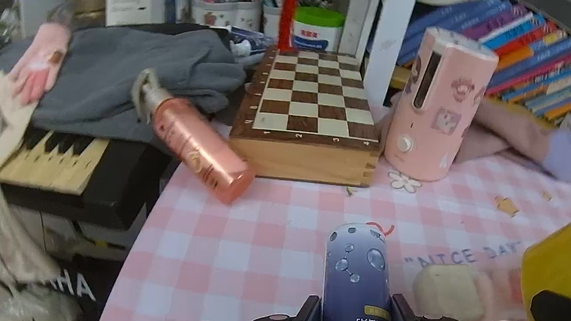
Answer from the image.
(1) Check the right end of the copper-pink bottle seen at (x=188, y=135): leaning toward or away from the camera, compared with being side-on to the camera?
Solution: toward the camera
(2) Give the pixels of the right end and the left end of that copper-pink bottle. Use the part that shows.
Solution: (x=246, y=189) and (x=134, y=80)
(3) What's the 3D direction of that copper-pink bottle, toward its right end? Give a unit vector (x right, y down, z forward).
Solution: [0.73, 0.63, -0.28]
